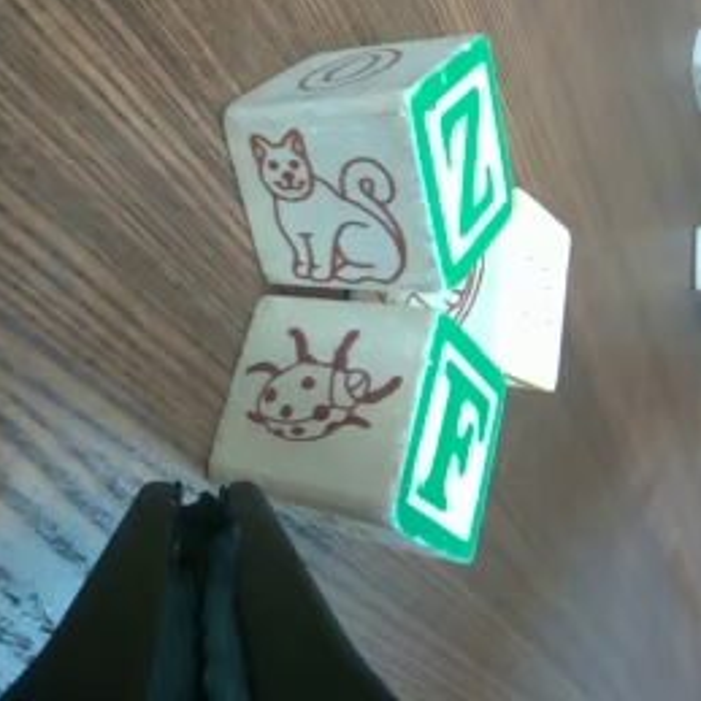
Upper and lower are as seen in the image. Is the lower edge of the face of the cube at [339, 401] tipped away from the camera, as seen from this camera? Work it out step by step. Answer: Normal (right, down, forward): (-0.41, -0.42, -0.81)
Result: no
